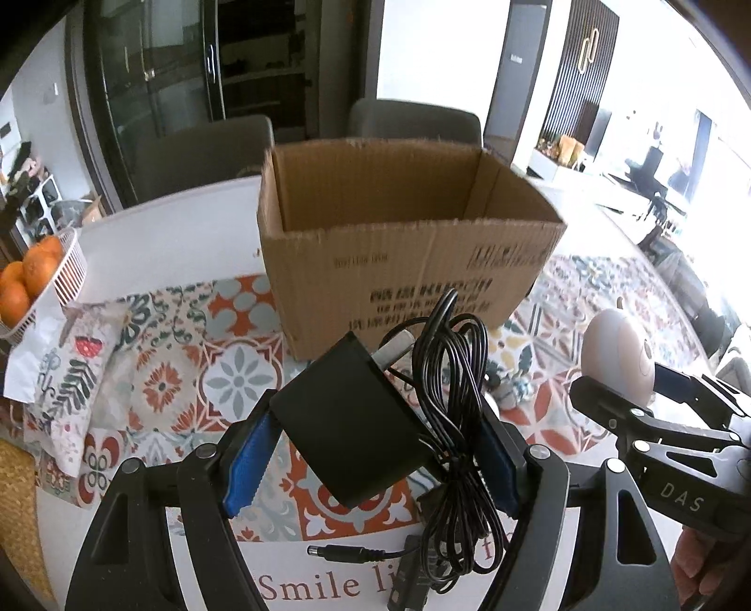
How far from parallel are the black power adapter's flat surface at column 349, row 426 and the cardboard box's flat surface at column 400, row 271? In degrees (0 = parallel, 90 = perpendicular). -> 74°
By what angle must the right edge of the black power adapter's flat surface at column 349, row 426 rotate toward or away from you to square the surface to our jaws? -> turn it 7° away from me
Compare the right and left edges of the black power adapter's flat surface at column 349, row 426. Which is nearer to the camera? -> right
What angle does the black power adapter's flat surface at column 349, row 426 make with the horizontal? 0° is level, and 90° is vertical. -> 23°
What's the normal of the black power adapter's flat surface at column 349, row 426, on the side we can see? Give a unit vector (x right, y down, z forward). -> x=-0.10, y=-0.32, z=-0.94
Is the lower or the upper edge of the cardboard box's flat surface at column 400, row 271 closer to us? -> upper
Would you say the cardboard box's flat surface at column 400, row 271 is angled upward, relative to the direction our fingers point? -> no
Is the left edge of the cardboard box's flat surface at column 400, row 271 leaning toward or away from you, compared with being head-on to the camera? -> toward
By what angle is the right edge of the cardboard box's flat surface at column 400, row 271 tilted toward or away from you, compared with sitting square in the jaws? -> 11° away
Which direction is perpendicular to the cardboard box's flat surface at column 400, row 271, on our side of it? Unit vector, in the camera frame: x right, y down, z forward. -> x=0.20, y=0.79, z=-0.58
